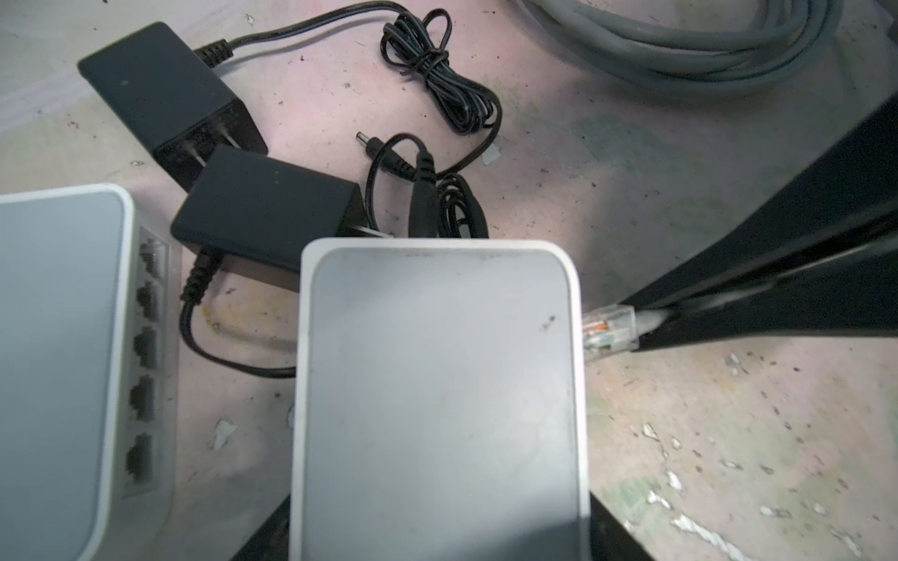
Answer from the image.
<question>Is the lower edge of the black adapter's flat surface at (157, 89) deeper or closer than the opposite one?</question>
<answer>closer</answer>
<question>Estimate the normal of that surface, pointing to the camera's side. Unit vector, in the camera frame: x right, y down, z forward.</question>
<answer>(0.11, -0.39, -0.91)</answer>
